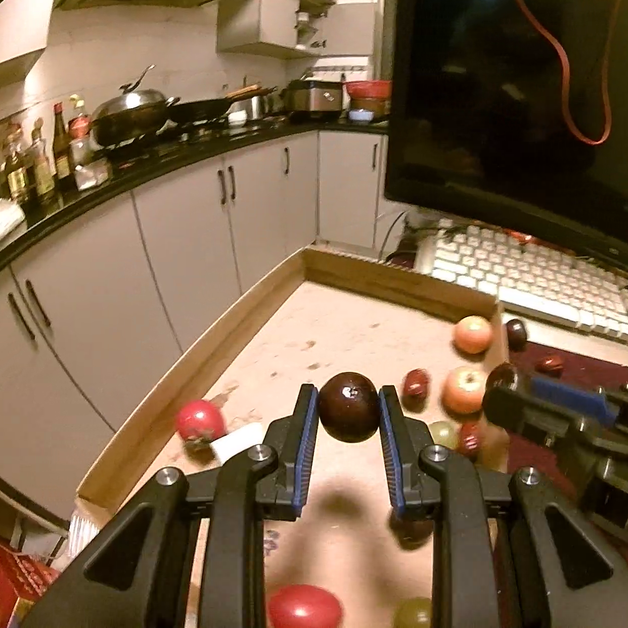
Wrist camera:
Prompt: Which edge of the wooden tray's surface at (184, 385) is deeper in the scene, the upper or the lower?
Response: lower

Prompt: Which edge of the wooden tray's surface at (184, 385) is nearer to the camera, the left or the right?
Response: left

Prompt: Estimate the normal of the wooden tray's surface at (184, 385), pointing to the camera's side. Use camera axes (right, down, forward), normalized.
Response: (0.89, 0.14, -0.44)

